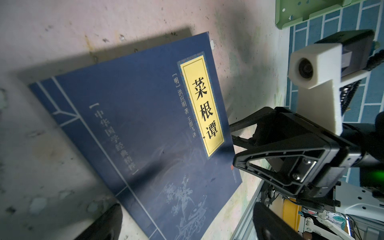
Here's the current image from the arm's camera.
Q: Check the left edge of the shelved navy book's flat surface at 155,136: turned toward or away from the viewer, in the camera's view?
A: toward
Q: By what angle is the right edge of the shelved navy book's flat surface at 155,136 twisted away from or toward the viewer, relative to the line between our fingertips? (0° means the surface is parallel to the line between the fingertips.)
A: 38° away
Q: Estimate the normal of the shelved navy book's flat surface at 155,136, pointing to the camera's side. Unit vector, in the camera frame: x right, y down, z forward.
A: x=0.66, y=0.04, z=-0.75
